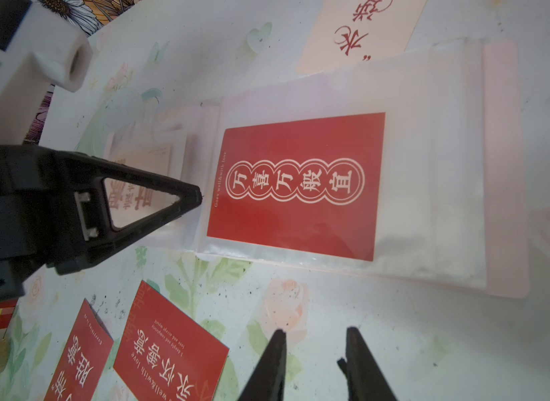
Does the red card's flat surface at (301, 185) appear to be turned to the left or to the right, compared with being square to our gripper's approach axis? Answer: left
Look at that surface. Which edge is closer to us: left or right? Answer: right
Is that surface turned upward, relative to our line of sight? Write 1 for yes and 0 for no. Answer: 1
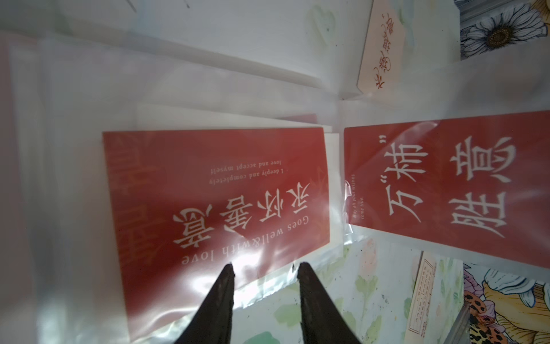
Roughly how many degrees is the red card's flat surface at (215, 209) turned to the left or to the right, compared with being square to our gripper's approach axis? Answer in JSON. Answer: {"direction": "right", "degrees": 35}
